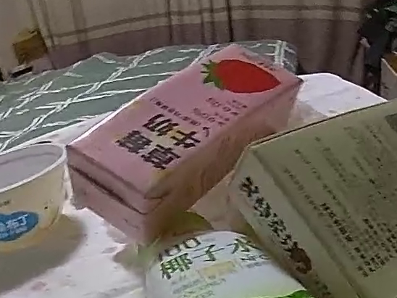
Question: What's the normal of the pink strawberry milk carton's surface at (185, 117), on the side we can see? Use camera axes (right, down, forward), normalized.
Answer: [0.09, -0.71, -0.70]

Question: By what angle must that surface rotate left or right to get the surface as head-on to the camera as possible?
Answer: Turn it 6° left.

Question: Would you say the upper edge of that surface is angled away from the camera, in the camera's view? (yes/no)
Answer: Yes.

